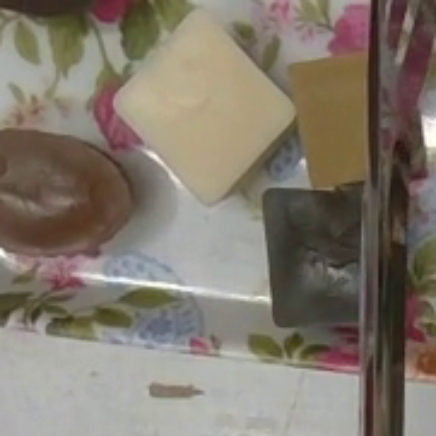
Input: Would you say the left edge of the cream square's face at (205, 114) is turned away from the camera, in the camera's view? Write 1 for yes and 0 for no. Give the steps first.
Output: Normal (right, down, forward): (-0.32, 0.06, -0.95)
Result: 1
